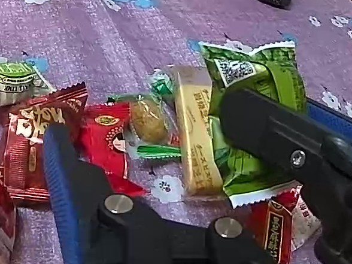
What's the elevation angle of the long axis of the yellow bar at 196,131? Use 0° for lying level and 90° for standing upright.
16 degrees
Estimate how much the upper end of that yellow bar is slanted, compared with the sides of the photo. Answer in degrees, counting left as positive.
5
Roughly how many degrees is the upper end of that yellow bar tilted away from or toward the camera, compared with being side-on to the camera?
23 degrees away from the camera
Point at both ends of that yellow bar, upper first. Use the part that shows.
187,63 and 200,201
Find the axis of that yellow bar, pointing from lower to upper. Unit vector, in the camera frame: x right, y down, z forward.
(-0.09, -0.92, 0.39)
